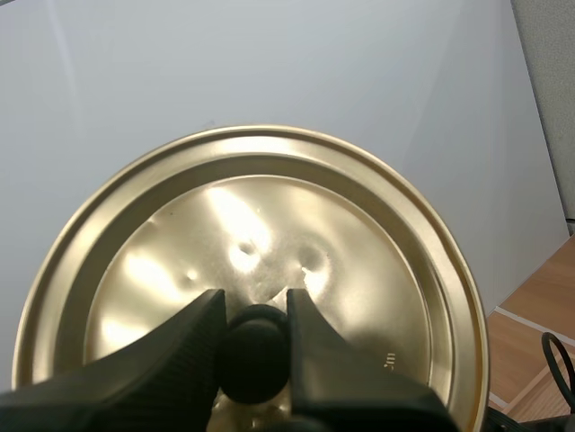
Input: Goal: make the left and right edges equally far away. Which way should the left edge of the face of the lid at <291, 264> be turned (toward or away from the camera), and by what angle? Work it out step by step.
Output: Normal (right, down, forward): [0.01, -0.13, -0.99]
Result: turn it away from the camera by 1°
